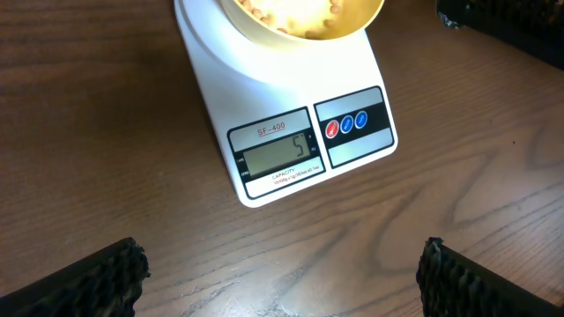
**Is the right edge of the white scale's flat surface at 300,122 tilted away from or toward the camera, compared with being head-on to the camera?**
Away

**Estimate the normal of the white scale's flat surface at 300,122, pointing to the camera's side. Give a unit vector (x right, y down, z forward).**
[0.31, 0.00, -0.95]

